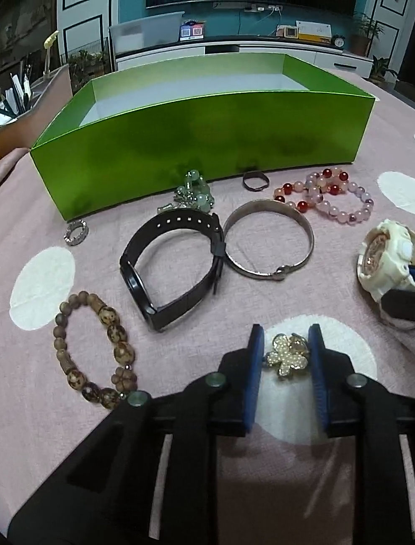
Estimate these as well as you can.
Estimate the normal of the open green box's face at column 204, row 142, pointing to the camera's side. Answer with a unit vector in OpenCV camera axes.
[0.23, 0.81, -0.54]
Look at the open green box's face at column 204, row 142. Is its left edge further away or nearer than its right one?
nearer
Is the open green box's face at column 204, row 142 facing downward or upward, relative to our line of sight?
down
